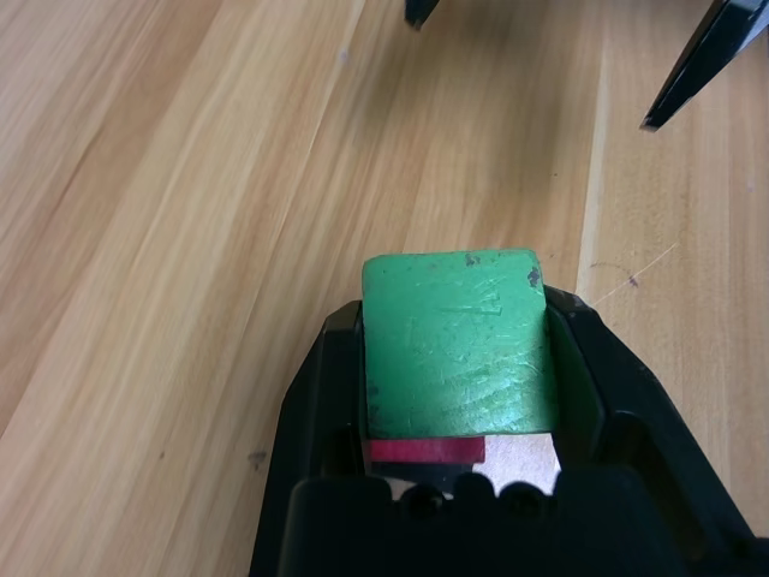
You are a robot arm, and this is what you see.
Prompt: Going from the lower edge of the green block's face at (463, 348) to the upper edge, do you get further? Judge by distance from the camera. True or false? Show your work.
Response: Normal (right, down, forward): x=-0.08, y=-0.30, z=-0.95
Result: True

